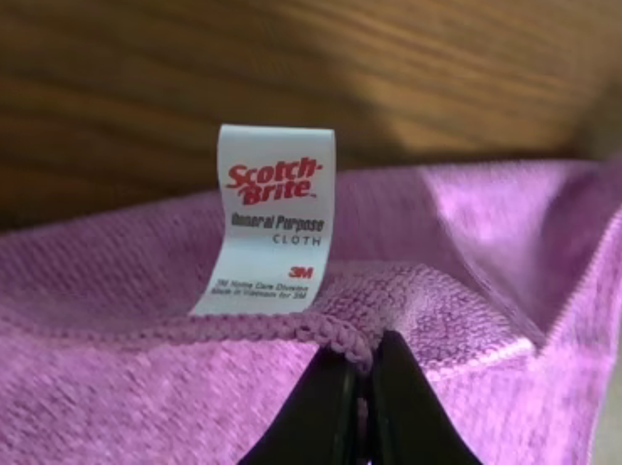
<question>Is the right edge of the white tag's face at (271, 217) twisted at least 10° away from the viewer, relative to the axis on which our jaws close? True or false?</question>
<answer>true</answer>
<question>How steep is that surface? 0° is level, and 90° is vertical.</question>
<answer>14°</answer>
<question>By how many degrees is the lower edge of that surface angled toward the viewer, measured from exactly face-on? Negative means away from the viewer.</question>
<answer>1</answer>
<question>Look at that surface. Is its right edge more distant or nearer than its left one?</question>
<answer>more distant</answer>
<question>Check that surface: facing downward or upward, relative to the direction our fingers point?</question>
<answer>up</answer>
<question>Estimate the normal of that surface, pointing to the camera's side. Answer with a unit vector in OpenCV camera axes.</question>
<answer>x=0.39, y=0.00, z=-0.92</answer>
